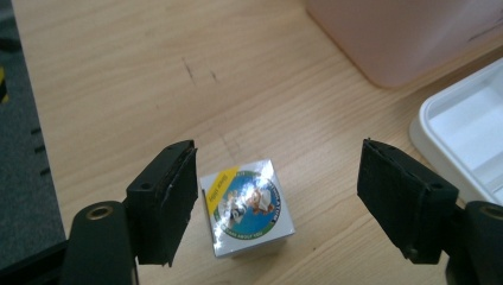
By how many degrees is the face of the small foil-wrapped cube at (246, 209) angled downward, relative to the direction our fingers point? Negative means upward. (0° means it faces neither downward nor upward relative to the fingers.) -42
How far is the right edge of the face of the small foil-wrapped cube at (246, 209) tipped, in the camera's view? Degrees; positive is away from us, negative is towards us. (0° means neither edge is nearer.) -3
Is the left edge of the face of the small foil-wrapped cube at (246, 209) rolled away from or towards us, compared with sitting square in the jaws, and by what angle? away by 2°
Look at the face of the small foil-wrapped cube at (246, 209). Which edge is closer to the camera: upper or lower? lower
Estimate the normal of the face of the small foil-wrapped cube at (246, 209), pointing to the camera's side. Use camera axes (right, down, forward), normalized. x=-0.04, y=-0.41, z=-0.91
